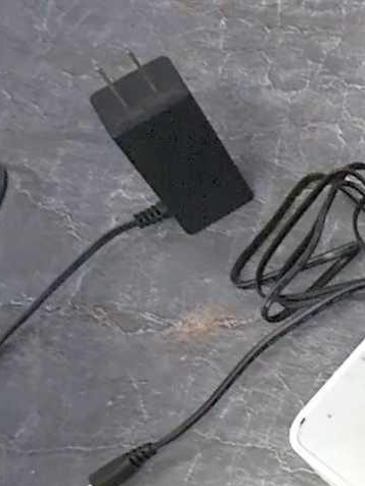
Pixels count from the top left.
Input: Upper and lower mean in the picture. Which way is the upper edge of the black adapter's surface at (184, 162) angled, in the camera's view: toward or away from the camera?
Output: toward
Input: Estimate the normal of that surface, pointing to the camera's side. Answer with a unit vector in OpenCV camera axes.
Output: [0.29, 0.55, -0.79]
